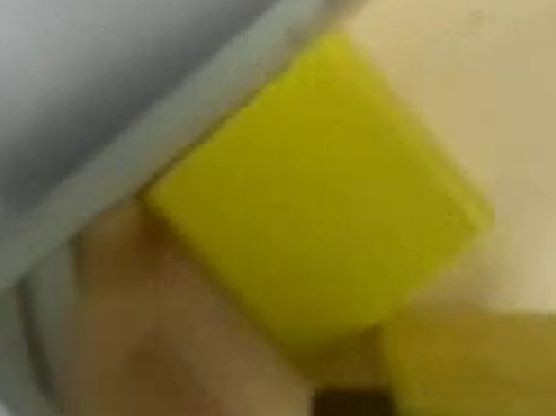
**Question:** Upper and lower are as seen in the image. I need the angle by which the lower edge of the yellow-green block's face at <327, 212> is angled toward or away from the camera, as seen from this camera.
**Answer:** 3 degrees away

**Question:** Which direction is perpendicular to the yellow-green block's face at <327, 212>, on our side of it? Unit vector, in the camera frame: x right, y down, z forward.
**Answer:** (0.00, 0.06, -1.00)

